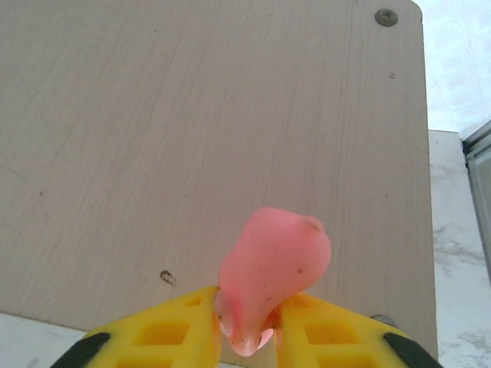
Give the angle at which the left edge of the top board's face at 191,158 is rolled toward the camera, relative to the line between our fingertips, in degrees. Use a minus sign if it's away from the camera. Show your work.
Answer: Normal (right, down, forward): (0.02, -0.39, -0.92)
Line between the fingertips: (1.00, 0.00, -0.01)
Result: 2
